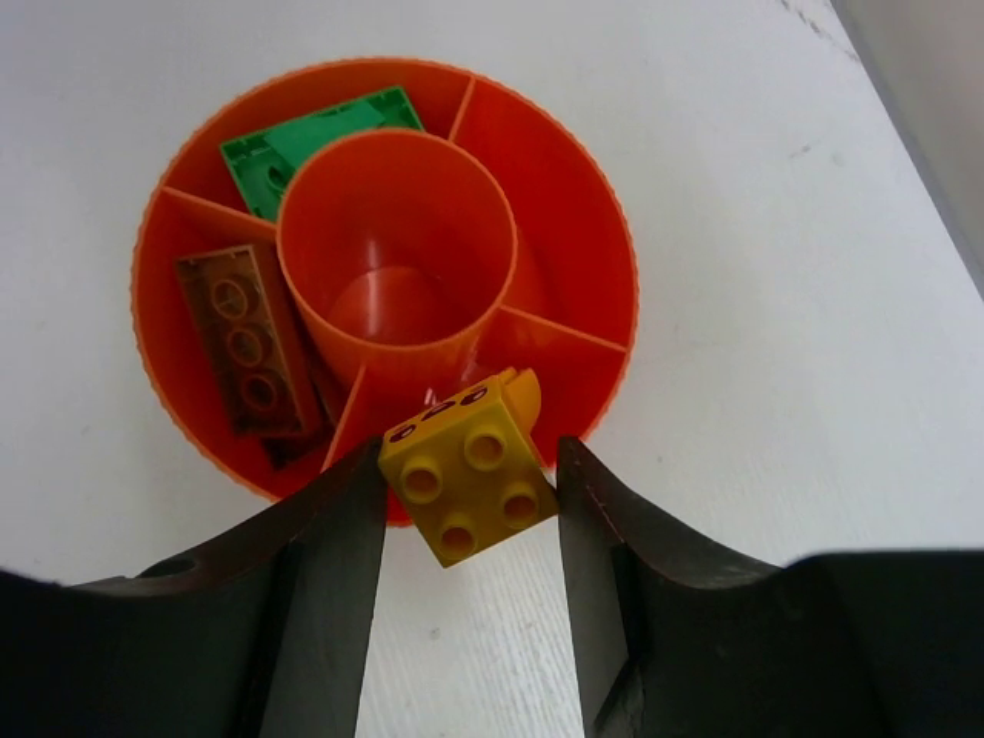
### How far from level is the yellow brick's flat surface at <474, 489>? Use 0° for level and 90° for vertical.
26°

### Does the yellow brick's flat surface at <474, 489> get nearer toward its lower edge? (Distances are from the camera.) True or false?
False

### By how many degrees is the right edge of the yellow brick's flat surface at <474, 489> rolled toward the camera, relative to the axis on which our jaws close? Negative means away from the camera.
-2

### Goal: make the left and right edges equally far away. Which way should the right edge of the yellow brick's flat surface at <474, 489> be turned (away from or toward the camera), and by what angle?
0°

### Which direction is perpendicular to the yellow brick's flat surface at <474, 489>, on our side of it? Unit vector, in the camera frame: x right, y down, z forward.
x=0.03, y=0.20, z=-0.98

